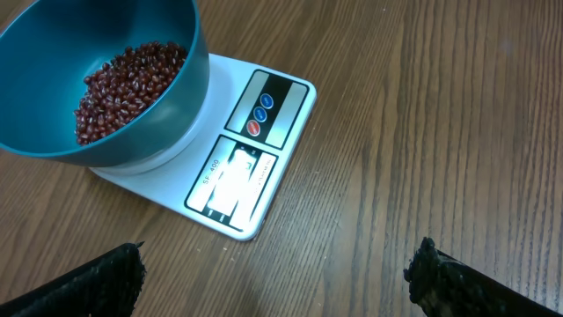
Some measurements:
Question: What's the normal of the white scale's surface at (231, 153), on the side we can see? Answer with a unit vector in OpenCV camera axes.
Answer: x=-0.10, y=-0.35, z=-0.93

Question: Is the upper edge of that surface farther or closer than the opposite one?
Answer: Farther

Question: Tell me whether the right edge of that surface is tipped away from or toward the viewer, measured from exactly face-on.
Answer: Toward the viewer

